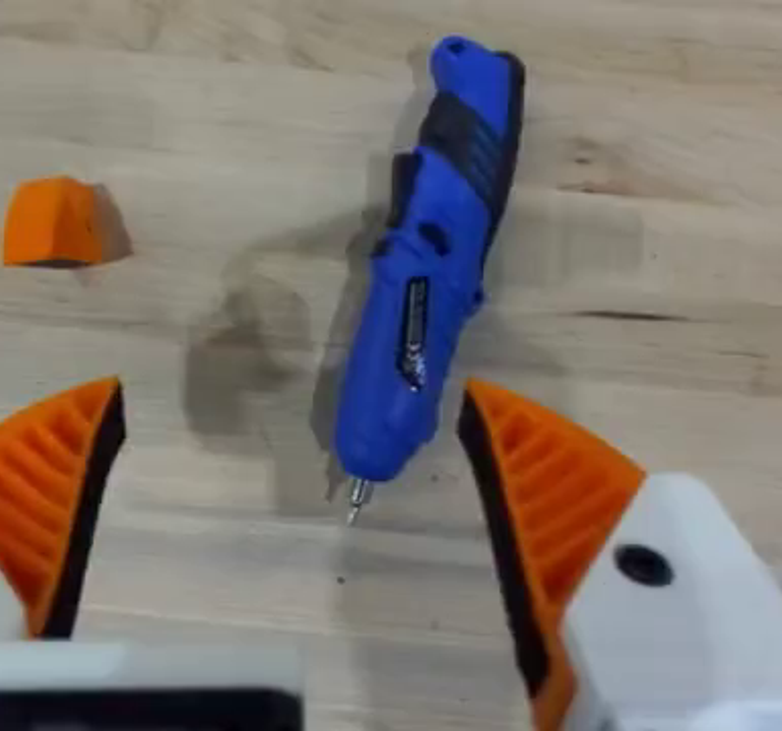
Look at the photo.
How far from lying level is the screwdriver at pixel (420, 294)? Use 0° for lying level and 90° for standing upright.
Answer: 3°
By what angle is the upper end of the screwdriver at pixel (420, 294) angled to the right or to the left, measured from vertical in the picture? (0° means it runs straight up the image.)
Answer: Right by 18°
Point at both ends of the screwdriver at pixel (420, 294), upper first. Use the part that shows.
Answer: (498, 45) and (347, 521)
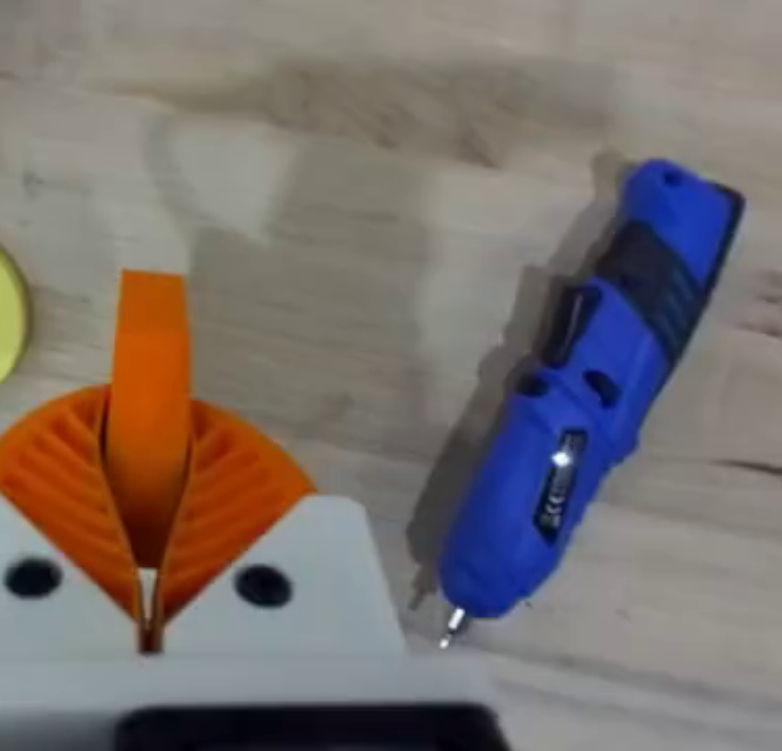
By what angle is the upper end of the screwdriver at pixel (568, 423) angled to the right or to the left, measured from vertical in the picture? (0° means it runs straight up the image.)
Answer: Right by 29°
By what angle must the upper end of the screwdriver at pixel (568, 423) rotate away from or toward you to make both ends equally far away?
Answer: Turn it away from me by 4°
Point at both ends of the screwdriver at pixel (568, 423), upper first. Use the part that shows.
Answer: (709, 172) and (441, 648)
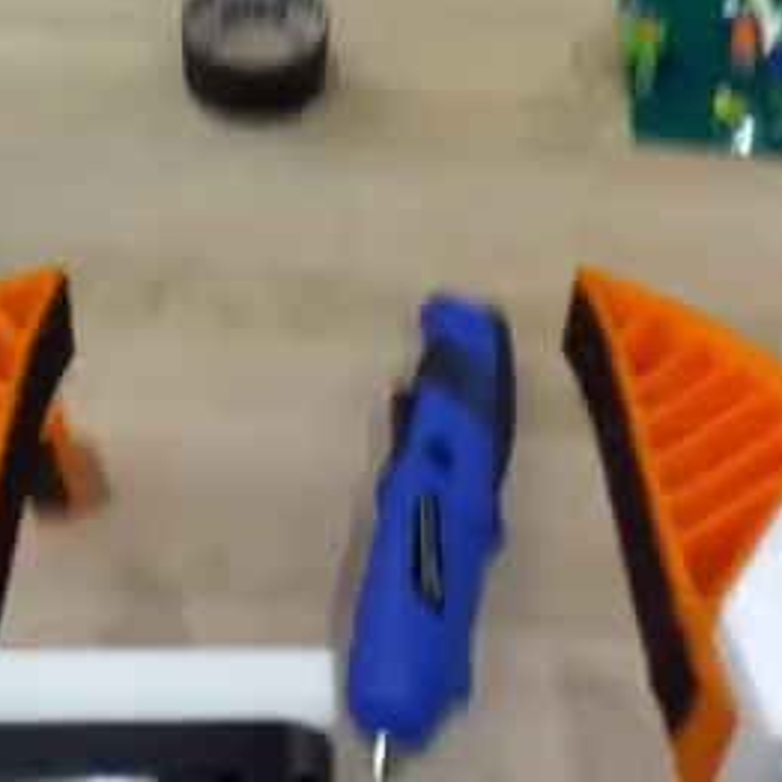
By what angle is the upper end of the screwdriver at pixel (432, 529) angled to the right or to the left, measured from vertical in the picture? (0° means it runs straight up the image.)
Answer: Right by 12°
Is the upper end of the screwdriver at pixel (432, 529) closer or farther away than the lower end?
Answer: Farther away
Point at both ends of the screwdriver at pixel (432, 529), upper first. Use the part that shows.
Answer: (478, 301) and (380, 781)
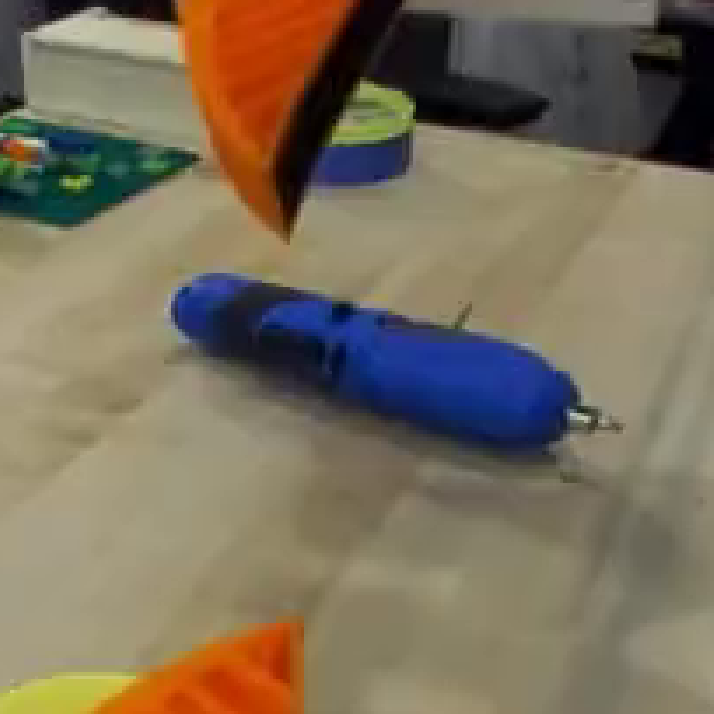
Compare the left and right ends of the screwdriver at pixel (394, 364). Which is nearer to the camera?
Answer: Right
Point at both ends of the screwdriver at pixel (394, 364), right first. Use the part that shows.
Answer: (616, 431) and (174, 297)
